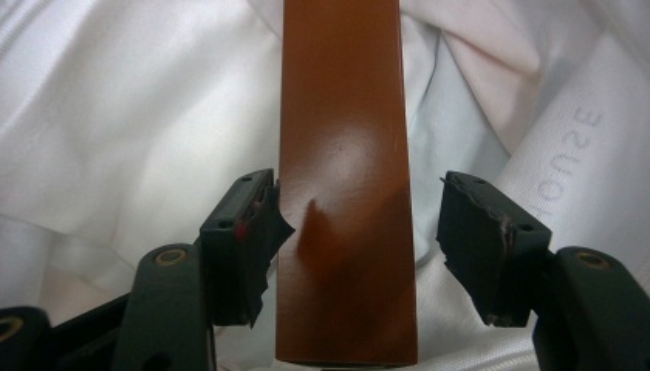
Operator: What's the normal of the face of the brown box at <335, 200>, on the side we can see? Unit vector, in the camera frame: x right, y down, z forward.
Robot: (-0.14, -0.20, -0.97)
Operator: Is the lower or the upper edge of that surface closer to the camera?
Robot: The lower edge.
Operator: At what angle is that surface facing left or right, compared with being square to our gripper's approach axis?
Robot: 9° left.
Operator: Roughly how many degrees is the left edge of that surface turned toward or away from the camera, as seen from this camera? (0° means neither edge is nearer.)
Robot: 7° away from the camera.
